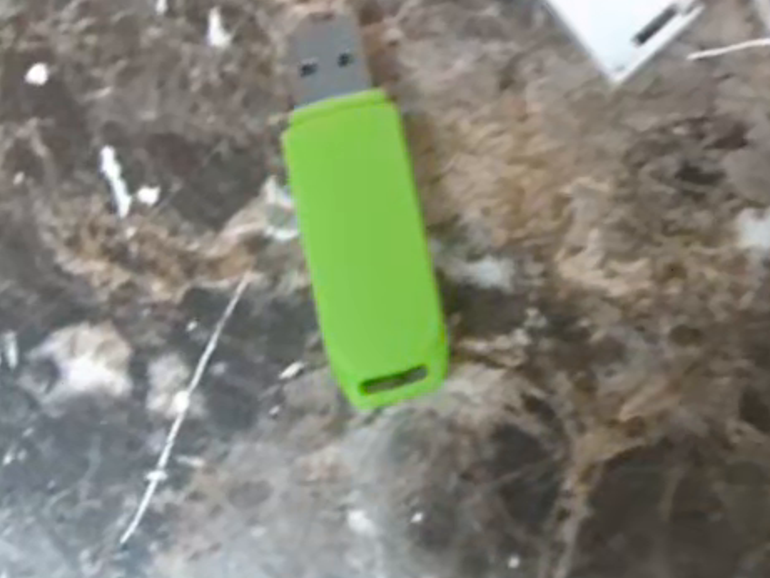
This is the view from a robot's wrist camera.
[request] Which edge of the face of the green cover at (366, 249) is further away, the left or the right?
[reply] left
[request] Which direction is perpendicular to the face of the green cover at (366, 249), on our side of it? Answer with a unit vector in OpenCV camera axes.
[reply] x=-0.14, y=0.01, z=-0.99
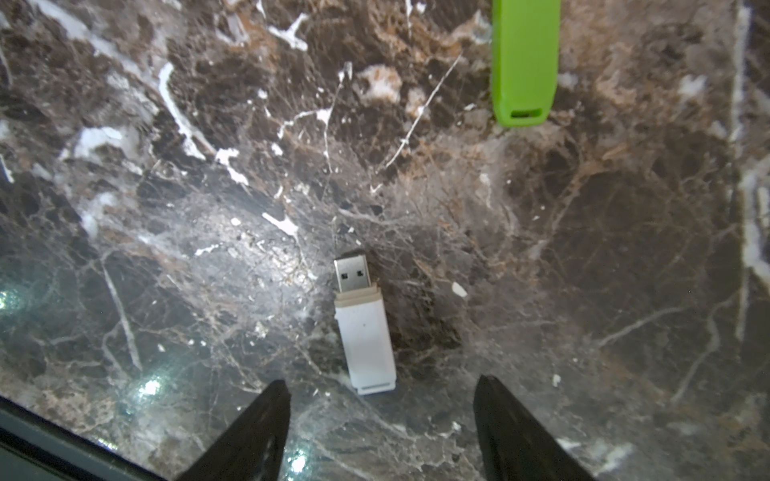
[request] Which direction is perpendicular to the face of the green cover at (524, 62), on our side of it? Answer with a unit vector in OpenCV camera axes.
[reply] x=-0.02, y=0.17, z=-0.98
